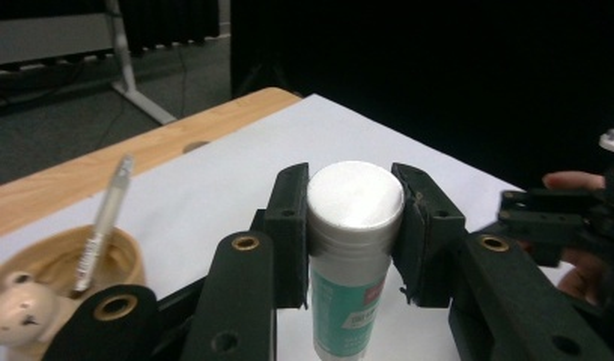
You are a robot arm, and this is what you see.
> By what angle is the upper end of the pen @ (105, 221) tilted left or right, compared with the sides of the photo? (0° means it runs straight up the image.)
right by 21°
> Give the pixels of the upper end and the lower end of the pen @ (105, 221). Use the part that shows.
(129, 155) and (77, 294)
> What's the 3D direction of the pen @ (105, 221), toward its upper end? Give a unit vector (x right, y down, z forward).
(0.30, -0.95, 0.11)
